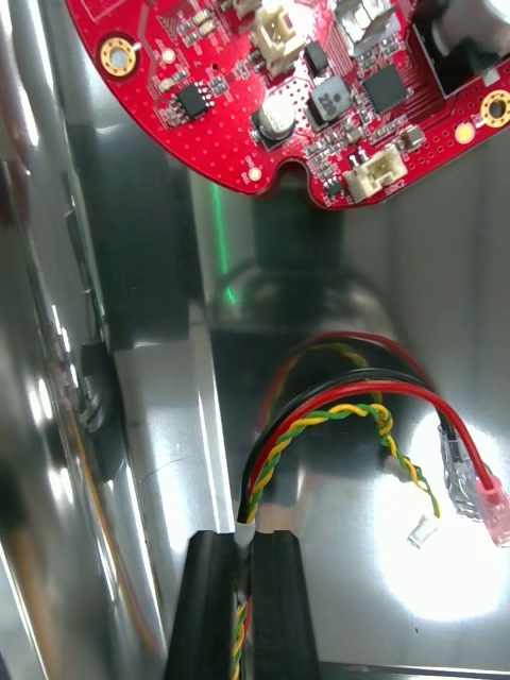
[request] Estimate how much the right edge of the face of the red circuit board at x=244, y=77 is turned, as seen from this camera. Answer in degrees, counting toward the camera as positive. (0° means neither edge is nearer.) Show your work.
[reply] Normal (right, down, forward): (0.03, 0.23, -0.97)
Result: 0
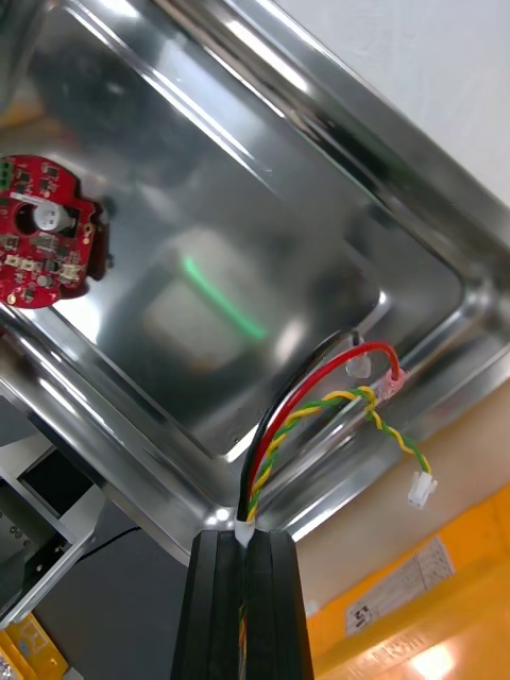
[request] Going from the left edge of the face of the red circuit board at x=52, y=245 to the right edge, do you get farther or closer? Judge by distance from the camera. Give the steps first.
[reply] Normal (right, down, forward): (-0.20, 0.11, -0.97)
Result: Closer
